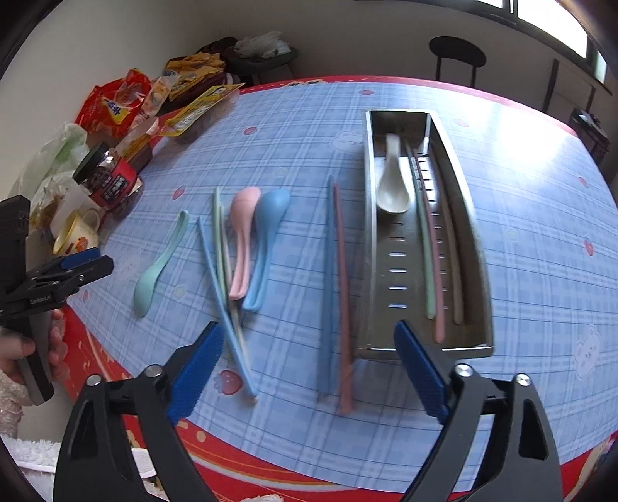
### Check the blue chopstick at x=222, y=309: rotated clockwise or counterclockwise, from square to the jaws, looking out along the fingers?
counterclockwise

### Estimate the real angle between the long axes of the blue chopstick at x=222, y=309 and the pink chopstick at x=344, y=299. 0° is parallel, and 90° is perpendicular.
26°

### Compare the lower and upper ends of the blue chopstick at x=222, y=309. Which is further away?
the upper end

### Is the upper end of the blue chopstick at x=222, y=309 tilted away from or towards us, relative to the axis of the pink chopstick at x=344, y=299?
away from us

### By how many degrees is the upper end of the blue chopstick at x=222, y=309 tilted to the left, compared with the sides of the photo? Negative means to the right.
17

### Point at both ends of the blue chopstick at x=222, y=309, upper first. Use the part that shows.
x=199, y=216 and x=256, y=400

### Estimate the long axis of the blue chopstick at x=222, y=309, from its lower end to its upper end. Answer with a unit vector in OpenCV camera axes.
(-0.43, -0.75, 0.51)

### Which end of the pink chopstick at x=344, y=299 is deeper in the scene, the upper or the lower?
the upper end

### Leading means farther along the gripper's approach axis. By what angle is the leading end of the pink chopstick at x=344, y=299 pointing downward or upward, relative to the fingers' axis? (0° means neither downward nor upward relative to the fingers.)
upward by 48°

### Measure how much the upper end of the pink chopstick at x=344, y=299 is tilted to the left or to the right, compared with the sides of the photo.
to the left by 2°

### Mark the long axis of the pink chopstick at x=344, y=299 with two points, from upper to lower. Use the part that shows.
x=336, y=183 and x=346, y=414

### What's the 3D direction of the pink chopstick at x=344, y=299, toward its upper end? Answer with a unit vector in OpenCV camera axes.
(0.01, -0.88, 0.47)

